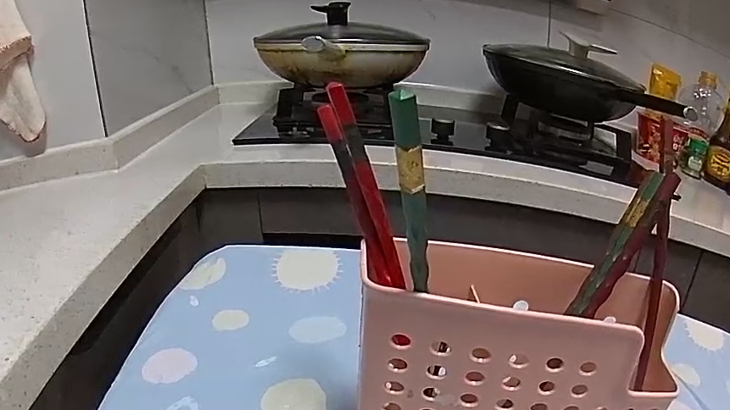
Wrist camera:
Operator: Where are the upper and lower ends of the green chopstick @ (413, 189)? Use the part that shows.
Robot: (401, 88) and (420, 291)
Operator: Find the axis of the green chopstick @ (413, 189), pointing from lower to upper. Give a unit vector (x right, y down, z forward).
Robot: [-0.12, -0.77, -0.62]
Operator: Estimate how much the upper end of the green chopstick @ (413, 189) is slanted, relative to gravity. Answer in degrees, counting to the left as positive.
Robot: 8
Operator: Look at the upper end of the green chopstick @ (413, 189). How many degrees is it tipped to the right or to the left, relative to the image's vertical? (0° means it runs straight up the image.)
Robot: Left by 5°.
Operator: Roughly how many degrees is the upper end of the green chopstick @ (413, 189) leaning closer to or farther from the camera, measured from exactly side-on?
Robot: Closer by 39°.
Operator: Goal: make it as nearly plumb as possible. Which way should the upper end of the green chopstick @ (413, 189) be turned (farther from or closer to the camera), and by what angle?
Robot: Turn it farther from the camera by 19°.
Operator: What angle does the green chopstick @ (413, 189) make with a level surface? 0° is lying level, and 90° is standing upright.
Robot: 70°.
